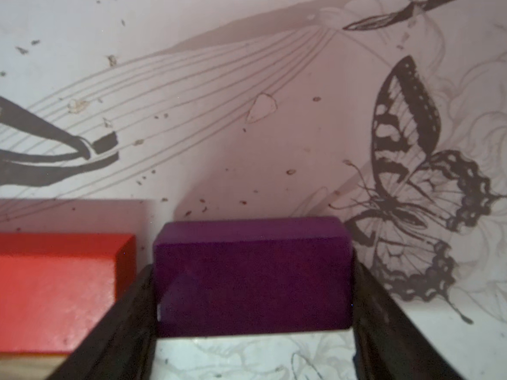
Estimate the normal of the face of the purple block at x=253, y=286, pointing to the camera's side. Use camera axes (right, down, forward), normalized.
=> x=0.02, y=0.27, z=-0.96
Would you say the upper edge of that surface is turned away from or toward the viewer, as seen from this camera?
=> toward
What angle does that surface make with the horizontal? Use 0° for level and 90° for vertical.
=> 2°
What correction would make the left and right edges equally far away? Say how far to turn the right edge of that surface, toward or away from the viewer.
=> turn it 2° toward the viewer
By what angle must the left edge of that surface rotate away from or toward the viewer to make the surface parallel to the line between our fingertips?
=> turn it 2° away from the viewer
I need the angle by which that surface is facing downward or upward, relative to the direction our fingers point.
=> 24° up
